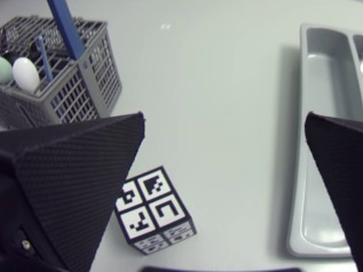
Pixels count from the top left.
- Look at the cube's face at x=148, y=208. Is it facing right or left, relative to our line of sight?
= Left.
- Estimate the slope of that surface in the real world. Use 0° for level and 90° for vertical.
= 0 deg.
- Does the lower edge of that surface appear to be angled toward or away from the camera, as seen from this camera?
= Toward the camera.
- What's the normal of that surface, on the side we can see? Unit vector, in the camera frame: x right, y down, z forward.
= (-0.10, -0.57, -0.81)
